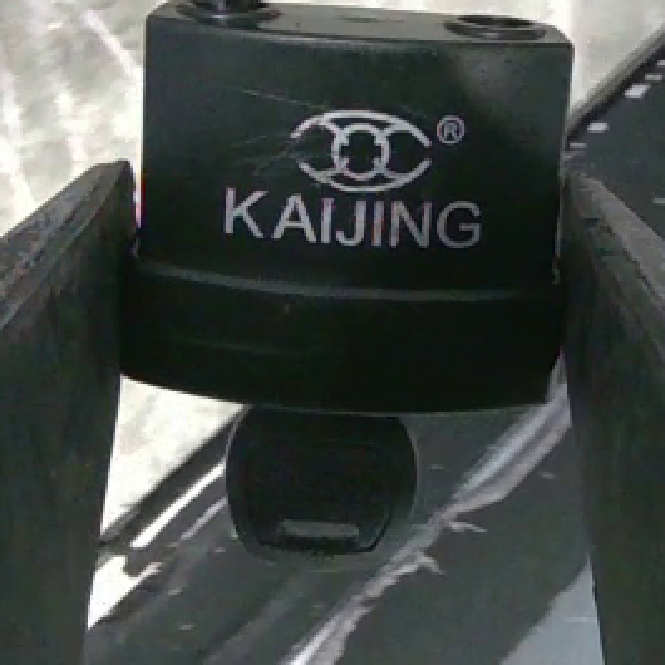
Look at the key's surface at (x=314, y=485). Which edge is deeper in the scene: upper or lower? The lower edge
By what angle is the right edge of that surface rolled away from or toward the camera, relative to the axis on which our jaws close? Away from the camera by 1°
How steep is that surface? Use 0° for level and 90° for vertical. 23°
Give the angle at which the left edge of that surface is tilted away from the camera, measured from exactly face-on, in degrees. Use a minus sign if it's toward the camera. 4
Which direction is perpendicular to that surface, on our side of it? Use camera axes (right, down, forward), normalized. x=-0.05, y=0.30, z=-0.95
